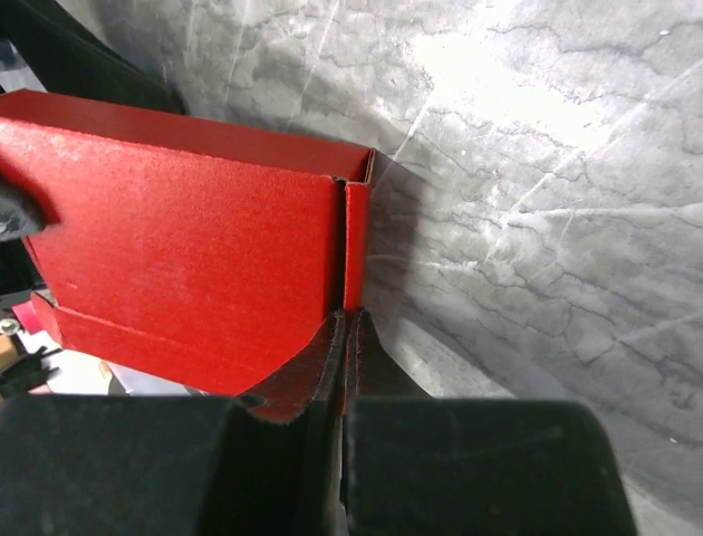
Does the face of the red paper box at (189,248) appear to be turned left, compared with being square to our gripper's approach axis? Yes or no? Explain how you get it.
Normal (right, down, forward): [-0.28, 0.56, -0.78]
Fingers: [0.03, -0.77, 0.64]
Result: yes
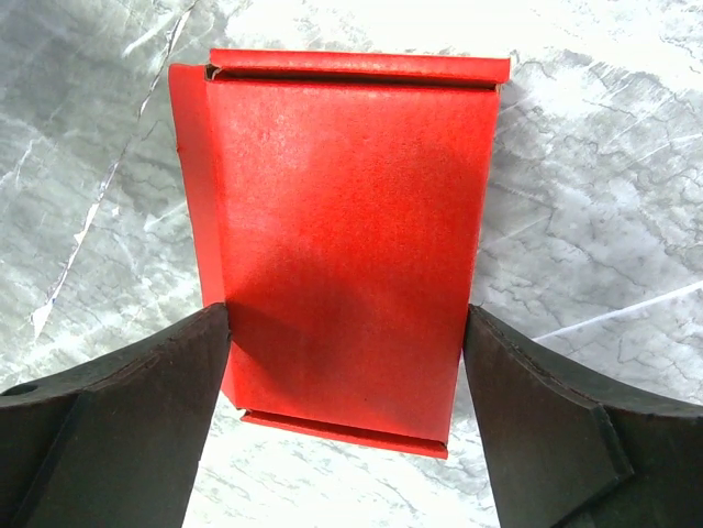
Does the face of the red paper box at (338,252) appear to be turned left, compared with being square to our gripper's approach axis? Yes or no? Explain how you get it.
Normal (right, down, forward): [-0.19, 0.38, -0.90]
Fingers: [0.02, -0.77, 0.64]
Result: yes
